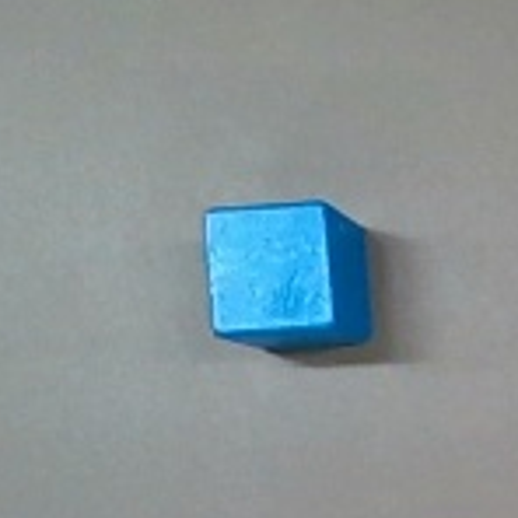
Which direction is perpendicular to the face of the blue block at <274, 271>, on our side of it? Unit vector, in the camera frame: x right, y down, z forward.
[-0.33, -0.13, -0.94]
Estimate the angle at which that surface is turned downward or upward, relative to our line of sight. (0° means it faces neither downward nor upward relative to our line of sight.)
Upward by 7°.
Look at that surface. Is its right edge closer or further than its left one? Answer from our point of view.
Closer.
